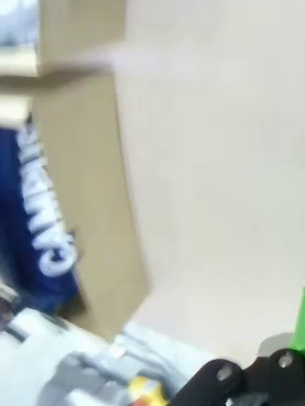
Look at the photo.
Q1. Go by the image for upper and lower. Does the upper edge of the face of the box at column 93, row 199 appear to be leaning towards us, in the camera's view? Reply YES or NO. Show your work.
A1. Normal (right, down, forward): (0.80, 0.20, -0.57)
Result: YES

